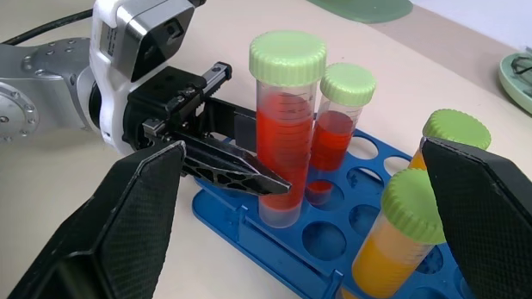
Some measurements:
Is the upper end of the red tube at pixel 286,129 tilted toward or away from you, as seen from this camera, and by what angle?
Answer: 45° toward.
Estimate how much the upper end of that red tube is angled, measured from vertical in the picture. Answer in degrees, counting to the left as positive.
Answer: 1
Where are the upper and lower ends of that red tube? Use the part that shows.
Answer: 285,31 and 287,228
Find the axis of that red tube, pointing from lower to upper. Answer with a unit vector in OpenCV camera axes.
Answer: (-0.05, -0.71, -0.70)
